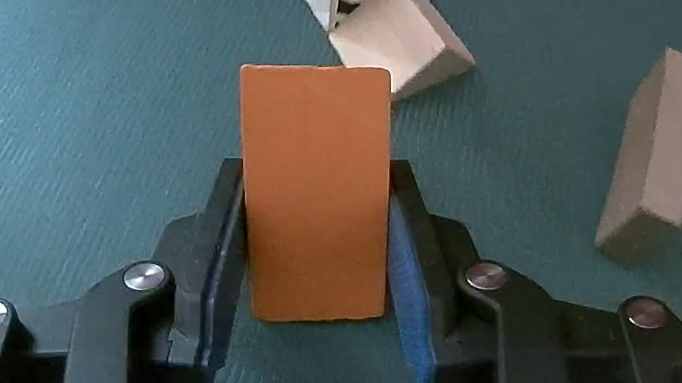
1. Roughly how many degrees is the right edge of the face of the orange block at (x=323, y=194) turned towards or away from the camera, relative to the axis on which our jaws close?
1 degree away from the camera
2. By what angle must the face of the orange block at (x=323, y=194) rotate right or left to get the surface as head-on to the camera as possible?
turn it 2 degrees left
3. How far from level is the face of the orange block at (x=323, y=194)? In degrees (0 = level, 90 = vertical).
43 degrees
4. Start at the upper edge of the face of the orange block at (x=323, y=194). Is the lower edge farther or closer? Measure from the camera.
farther
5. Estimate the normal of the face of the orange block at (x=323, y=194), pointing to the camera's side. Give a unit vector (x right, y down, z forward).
[0.06, 0.34, -0.94]
